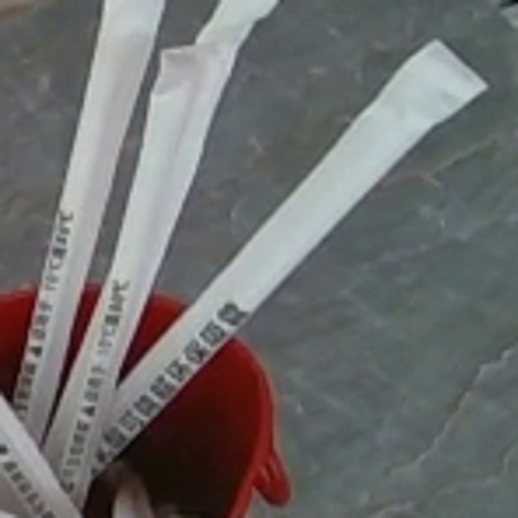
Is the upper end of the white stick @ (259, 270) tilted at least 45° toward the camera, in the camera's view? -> No
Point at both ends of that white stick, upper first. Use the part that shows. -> (458, 54) and (83, 460)
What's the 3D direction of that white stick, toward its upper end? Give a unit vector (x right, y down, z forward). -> x=0.55, y=-0.69, z=-0.46
